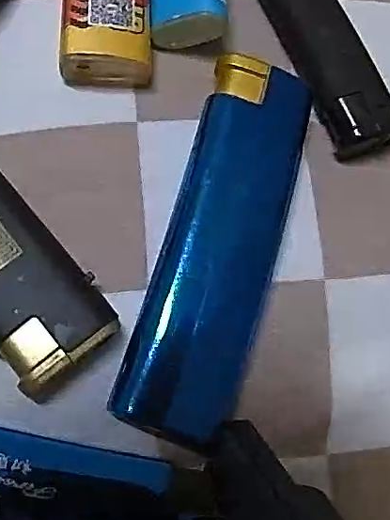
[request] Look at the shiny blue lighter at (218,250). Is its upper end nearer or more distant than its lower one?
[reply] more distant
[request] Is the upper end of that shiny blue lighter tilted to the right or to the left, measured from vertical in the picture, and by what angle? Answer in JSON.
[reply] {"direction": "right", "degrees": 17}
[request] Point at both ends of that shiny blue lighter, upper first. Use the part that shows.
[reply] (269,62) and (154,434)
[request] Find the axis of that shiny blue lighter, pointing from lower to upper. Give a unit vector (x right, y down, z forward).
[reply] x=0.31, y=-0.92, z=0.26
